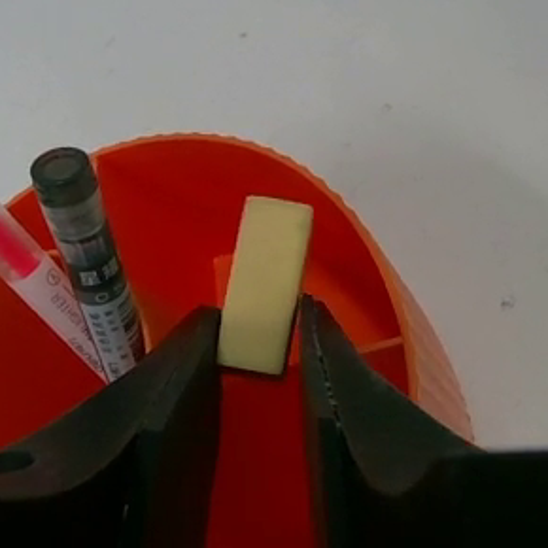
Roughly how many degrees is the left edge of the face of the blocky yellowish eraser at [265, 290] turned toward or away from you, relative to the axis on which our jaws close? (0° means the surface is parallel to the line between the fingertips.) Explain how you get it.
Normal (right, down, forward): (-0.06, -0.15, -0.99)
Line between the fingertips: (1.00, -0.01, -0.03)
Result: Away from me by 2 deg.
